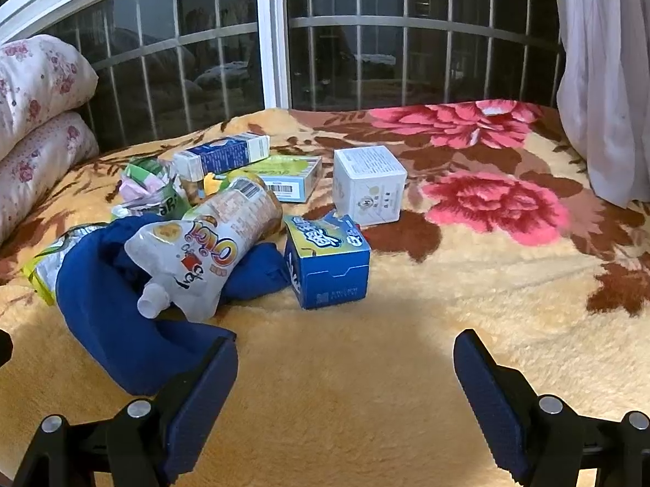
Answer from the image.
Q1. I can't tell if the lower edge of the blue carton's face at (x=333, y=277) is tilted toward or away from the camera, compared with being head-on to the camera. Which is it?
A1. Away.

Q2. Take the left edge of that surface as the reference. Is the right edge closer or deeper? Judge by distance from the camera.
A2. Deeper.

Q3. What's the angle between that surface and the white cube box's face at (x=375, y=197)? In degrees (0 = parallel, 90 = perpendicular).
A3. 15 degrees.

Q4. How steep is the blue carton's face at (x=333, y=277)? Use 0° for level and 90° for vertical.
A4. 81 degrees.

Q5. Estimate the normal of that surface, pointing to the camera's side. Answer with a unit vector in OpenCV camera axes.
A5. (0.25, 0.41, -0.88)

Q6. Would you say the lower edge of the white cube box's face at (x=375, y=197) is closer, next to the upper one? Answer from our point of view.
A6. Nope.

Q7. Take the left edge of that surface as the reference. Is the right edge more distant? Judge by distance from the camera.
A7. Yep.

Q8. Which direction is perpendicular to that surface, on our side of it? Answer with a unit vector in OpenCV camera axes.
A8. (0.23, 0.63, -0.75)

